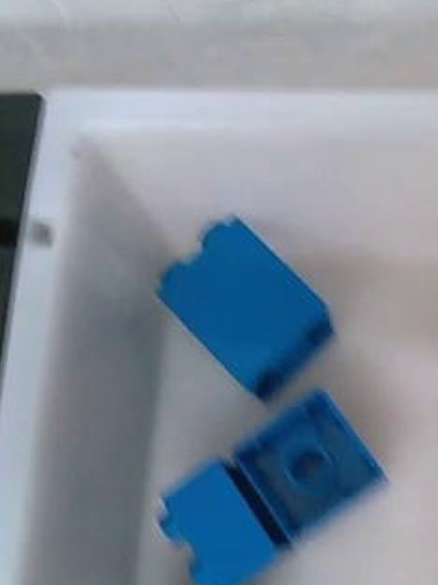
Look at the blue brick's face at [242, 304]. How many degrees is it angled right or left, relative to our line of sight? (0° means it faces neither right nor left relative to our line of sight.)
Left by 11 degrees
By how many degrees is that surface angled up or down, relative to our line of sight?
Up by 17 degrees
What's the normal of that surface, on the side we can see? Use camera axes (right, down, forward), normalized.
(-0.21, -0.30, -0.93)
